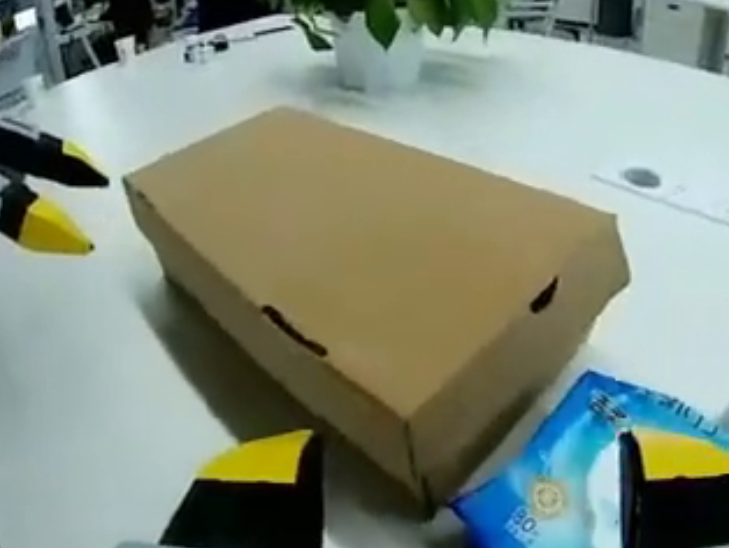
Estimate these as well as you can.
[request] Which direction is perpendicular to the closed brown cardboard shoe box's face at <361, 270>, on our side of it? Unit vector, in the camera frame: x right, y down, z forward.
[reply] [-0.15, -0.77, -0.62]
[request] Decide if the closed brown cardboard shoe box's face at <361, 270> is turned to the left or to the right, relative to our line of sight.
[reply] left
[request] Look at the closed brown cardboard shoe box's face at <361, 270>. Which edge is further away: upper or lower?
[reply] upper
